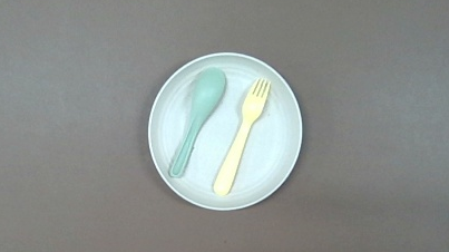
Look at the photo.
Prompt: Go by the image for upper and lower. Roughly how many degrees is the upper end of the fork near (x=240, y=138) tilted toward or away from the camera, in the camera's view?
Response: Toward the camera by 3°.

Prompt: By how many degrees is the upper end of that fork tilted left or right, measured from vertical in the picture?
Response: Right by 21°.

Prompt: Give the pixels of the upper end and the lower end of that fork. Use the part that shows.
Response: (x=264, y=79) and (x=219, y=194)

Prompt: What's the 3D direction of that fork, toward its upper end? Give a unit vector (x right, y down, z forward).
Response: x=0.35, y=-0.93, z=-0.03

